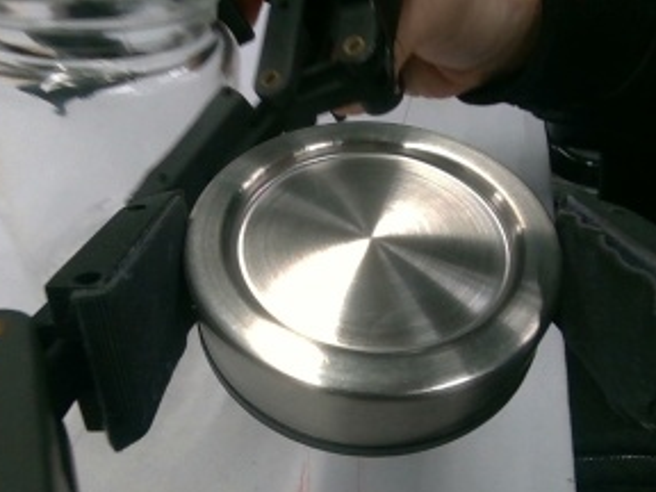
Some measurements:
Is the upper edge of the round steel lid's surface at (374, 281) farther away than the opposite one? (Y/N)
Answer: Y
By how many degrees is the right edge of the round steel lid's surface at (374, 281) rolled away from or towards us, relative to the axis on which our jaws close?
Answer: 0 deg
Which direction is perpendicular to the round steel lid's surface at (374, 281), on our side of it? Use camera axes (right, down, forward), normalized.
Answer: x=-0.01, y=-0.68, z=-0.74
